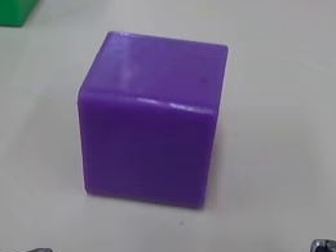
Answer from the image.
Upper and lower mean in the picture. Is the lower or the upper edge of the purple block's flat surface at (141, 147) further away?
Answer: lower
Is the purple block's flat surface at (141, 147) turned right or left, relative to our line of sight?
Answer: left
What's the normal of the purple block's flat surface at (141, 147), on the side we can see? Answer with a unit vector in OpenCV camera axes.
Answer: [-0.14, 0.58, -0.80]
